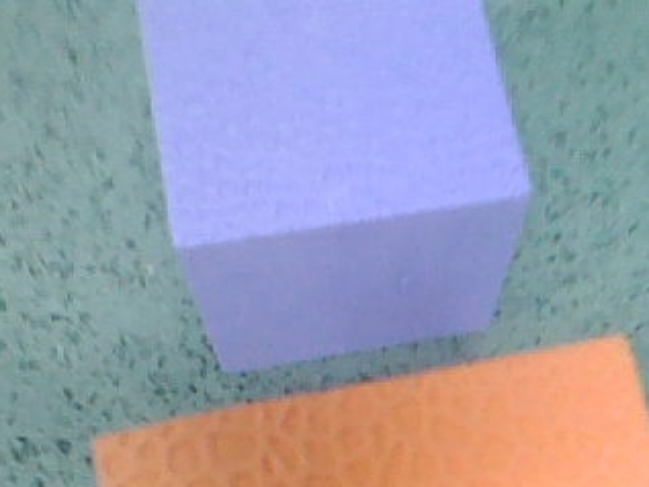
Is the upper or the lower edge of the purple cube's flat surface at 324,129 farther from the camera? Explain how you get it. Normal (right, down, forward): (-0.04, -0.49, -0.87)
Result: the upper edge
